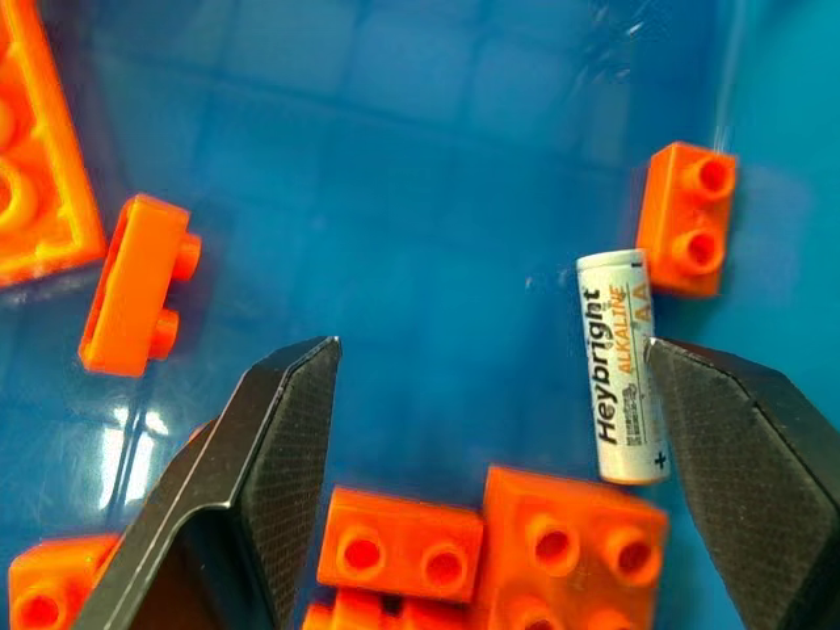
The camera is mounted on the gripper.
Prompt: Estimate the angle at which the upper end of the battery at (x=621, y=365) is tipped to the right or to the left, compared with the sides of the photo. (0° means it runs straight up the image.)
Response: Left by 6 degrees

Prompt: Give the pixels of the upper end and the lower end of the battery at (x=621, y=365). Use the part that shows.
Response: (x=609, y=251) and (x=632, y=483)

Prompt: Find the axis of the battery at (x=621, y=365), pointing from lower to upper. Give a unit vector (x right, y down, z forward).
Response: x=-0.07, y=-0.99, z=0.08

